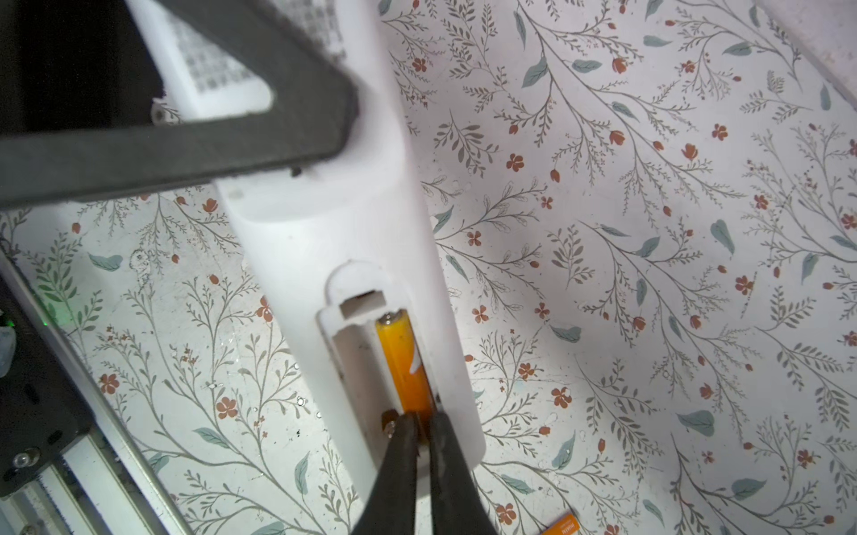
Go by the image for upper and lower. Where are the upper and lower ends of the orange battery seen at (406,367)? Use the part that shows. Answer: (388,313) and (426,427)
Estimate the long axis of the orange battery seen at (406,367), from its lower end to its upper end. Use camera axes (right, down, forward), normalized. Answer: x=-0.27, y=-0.91, z=-0.30
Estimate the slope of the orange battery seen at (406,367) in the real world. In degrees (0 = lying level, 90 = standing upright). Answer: 23 degrees
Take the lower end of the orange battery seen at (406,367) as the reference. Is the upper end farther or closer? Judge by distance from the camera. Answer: closer
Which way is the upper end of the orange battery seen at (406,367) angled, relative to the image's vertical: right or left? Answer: left
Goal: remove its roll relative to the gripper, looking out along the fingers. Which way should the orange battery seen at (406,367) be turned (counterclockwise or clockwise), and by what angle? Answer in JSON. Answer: {"turn": "clockwise", "degrees": 16}
